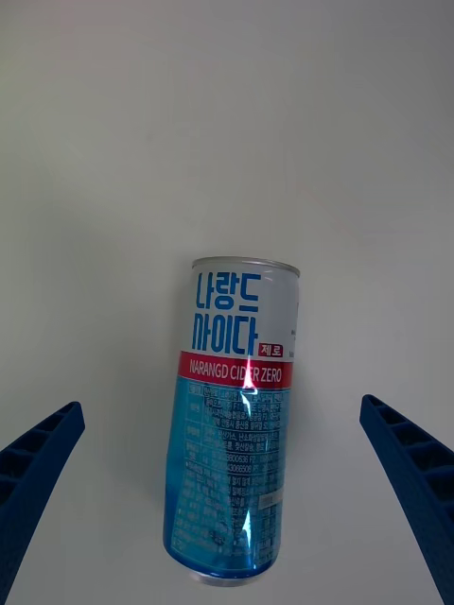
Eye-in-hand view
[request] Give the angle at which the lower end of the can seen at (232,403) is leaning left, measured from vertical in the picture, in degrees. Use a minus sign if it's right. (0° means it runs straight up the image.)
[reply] 4
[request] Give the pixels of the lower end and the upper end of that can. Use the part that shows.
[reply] (221,583) and (241,257)
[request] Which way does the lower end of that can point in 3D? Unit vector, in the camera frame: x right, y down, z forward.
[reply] x=-0.06, y=0.99, z=-0.08
